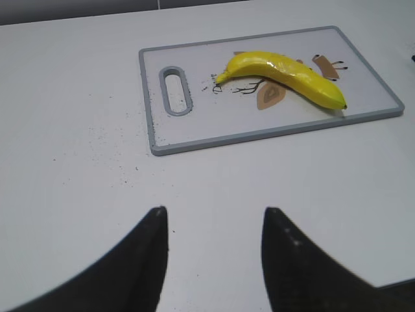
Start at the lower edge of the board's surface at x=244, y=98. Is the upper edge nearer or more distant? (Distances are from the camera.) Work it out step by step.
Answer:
Normal (right, down, forward): [-0.03, -0.60, -0.80]
Result: More distant.
